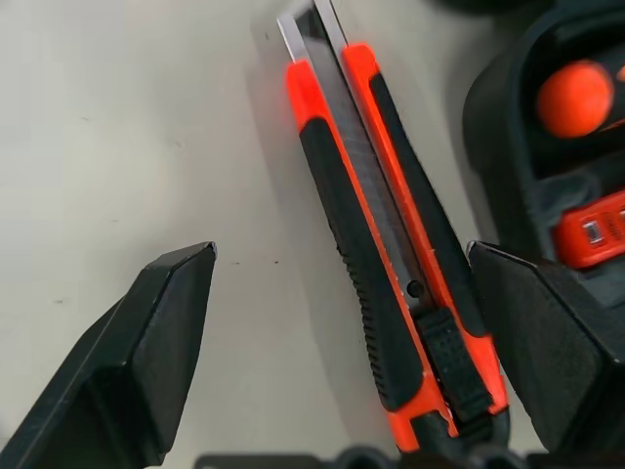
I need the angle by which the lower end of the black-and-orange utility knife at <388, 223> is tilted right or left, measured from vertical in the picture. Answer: 21 deg right.
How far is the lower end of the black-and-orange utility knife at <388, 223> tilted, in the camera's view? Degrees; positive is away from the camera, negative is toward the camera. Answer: -2
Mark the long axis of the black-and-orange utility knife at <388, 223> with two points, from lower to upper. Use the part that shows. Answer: <475, 451> and <303, 5>
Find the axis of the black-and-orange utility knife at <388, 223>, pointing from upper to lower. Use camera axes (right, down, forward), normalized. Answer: [0.35, 0.93, -0.06]
